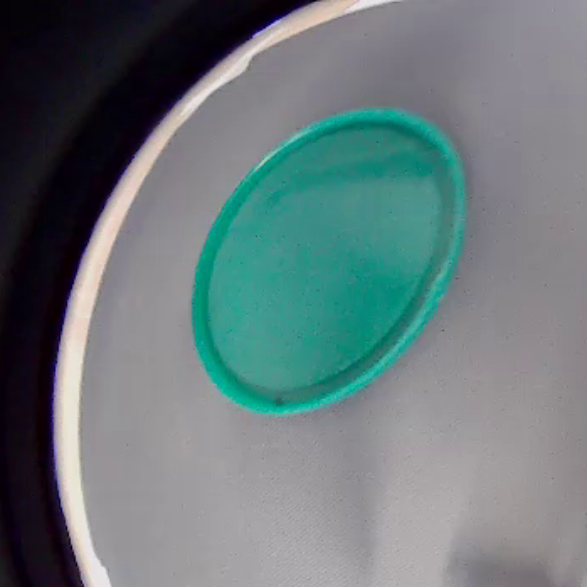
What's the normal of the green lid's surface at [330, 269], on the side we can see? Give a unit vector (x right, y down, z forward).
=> (-0.49, -0.23, -0.84)
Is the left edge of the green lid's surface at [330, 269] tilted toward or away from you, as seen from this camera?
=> Away.
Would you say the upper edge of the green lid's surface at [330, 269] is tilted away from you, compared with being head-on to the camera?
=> Yes.
